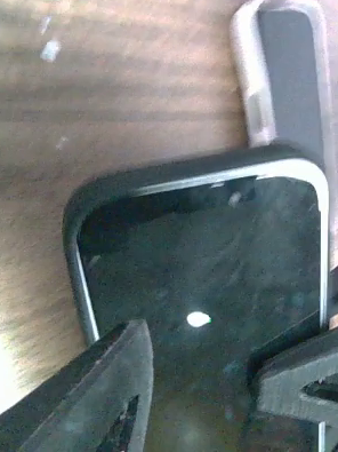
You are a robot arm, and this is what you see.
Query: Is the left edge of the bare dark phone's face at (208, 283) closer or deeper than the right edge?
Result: closer
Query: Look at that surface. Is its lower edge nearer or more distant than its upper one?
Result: more distant
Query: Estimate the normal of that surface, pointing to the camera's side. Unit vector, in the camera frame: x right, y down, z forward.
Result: (0.20, 0.44, -0.87)
